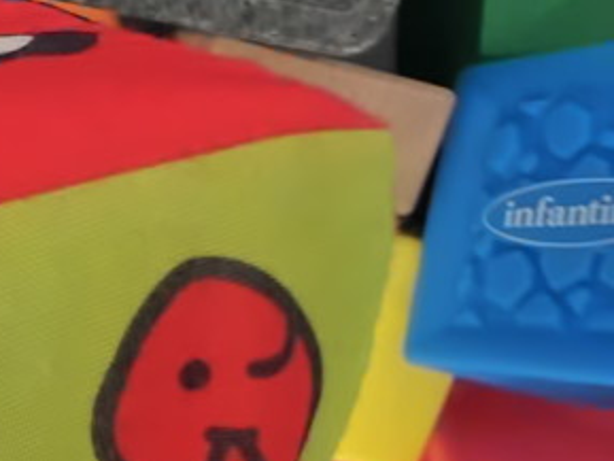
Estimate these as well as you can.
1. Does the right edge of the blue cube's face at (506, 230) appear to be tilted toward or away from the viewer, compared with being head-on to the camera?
toward the viewer
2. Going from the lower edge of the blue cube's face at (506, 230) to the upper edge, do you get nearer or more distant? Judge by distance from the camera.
more distant
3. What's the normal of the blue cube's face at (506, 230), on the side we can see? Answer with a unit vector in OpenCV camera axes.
[-0.68, -0.21, -0.70]
